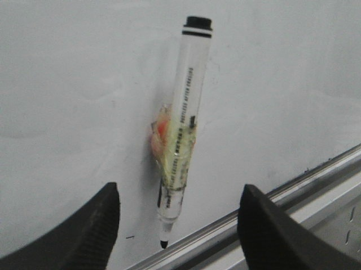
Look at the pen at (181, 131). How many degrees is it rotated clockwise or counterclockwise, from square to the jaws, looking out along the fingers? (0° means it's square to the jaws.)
clockwise by 7°
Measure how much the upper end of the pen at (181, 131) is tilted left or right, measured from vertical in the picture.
right by 10°
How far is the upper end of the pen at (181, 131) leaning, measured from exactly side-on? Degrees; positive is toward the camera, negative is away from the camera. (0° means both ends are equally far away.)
18
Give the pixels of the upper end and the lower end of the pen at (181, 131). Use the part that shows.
(200, 17) and (161, 248)
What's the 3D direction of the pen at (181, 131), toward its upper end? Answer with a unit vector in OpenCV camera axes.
(0.16, -0.95, -0.28)
